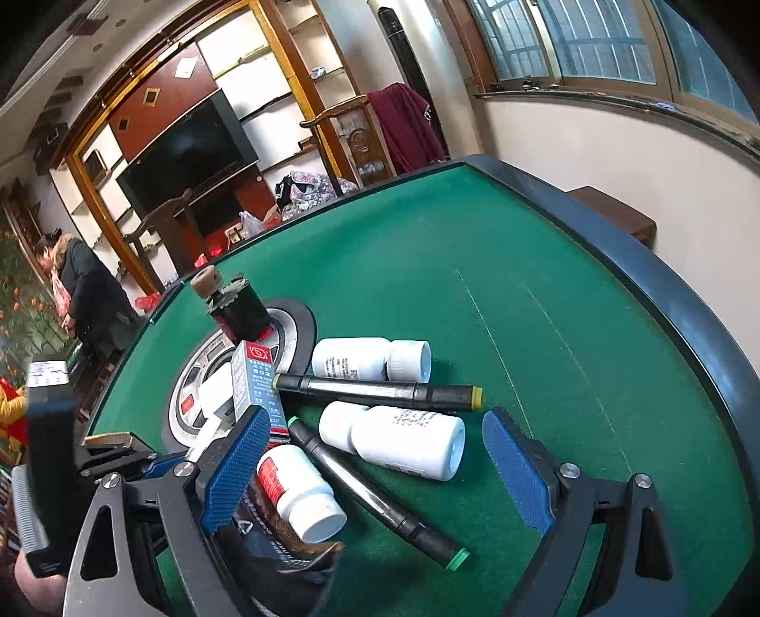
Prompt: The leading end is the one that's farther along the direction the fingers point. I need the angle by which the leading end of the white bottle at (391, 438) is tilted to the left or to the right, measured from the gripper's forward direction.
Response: 55° left

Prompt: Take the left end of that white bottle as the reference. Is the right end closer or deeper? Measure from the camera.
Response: closer

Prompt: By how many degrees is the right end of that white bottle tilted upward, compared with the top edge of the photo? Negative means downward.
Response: -15

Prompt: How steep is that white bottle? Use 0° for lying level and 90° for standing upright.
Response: 4°

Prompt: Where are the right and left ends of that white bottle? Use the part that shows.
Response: (462, 455) and (321, 416)

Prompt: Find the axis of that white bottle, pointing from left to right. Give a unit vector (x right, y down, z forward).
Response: (0.82, 0.00, -0.57)

